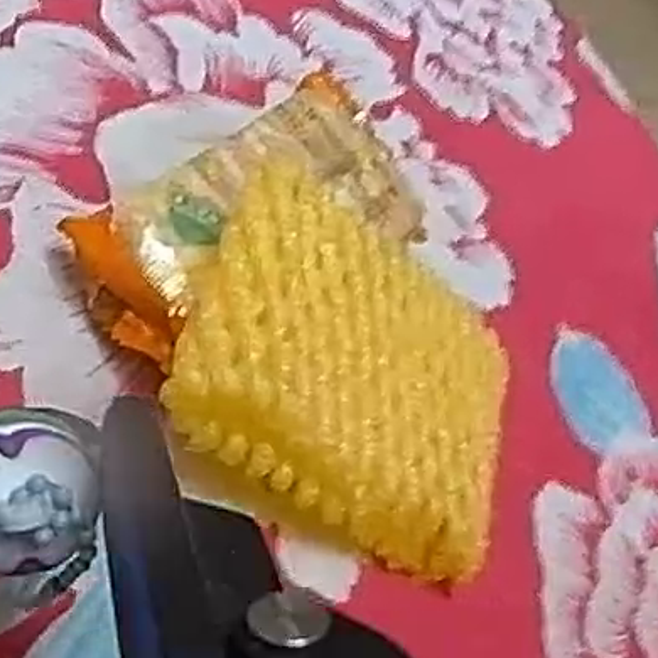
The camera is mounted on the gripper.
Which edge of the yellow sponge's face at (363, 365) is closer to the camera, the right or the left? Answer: left
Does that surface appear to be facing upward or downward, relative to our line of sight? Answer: up
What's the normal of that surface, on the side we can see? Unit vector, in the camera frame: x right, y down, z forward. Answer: [0.74, -0.29, -0.61]
